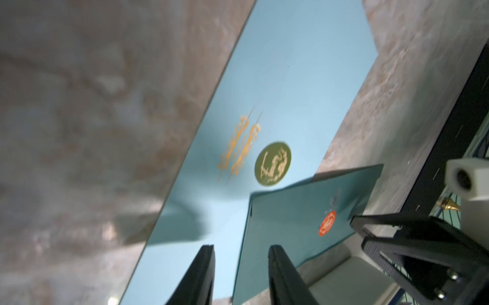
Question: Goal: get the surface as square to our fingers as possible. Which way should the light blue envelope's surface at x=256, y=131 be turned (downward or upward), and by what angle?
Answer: turn it 2° down

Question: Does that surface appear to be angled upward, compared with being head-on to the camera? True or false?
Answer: false

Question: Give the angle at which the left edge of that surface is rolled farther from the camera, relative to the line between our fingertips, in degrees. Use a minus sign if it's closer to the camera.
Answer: -30

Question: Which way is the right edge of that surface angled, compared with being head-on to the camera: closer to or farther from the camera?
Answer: farther

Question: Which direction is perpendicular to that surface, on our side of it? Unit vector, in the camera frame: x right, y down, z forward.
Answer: (0.52, 0.35, -0.78)

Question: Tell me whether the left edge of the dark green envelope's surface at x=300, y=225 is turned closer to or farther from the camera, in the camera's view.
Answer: closer

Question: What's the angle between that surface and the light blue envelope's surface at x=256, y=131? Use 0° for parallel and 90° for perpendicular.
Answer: 0°

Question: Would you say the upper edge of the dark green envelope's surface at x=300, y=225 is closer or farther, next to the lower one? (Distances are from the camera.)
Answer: closer

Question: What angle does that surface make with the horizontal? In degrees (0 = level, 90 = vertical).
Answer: 0°

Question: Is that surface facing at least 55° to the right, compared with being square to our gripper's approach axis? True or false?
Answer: false

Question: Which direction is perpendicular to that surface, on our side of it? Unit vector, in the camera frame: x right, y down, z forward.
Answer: (0.52, 0.35, -0.78)

